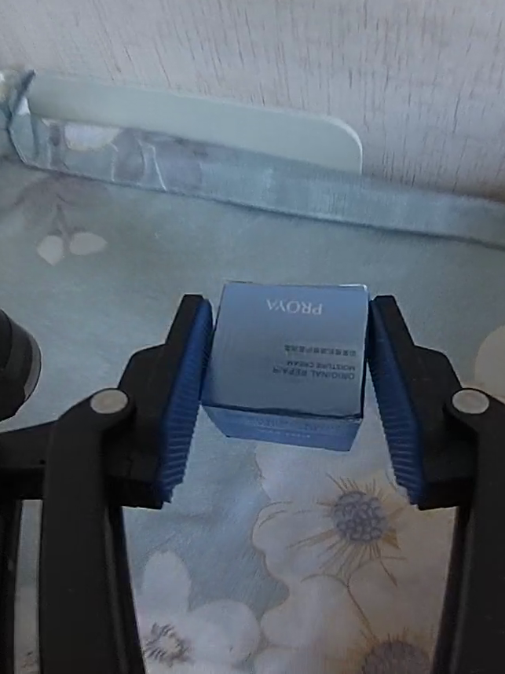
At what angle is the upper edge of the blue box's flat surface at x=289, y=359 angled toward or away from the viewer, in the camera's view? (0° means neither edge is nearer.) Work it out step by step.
Normal (right, down, forward): (-0.15, -0.28, -0.95)
Result: Away by 14 deg.
